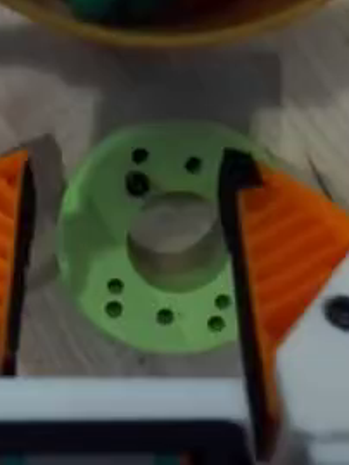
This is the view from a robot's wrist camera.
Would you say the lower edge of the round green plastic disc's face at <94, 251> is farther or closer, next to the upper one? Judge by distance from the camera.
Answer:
farther
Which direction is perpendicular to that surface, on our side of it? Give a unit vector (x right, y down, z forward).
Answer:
x=0.11, y=0.30, z=-0.95
